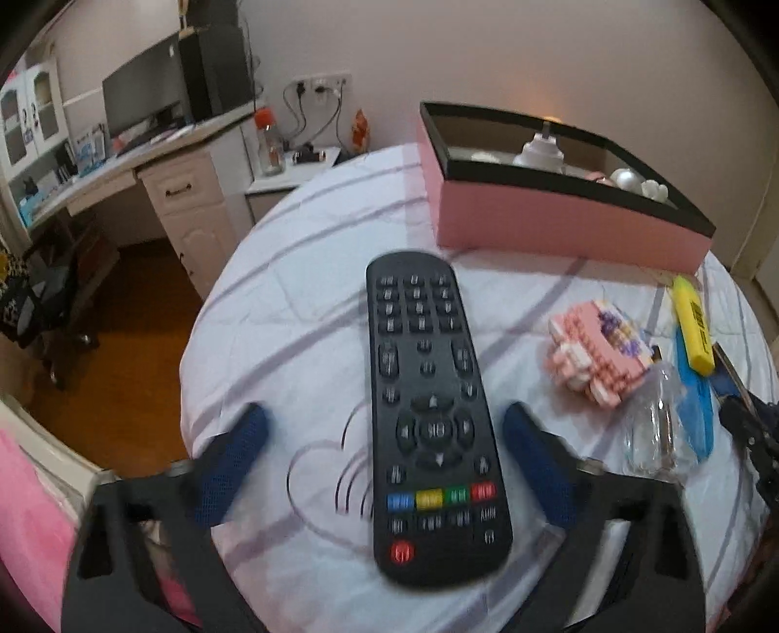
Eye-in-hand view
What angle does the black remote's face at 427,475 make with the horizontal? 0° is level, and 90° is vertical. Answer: 4°
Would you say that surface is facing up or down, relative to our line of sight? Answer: up
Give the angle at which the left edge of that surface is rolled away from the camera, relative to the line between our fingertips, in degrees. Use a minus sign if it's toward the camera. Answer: 3
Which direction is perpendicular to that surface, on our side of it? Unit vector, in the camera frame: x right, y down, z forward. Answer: (-0.02, -0.71, -0.71)
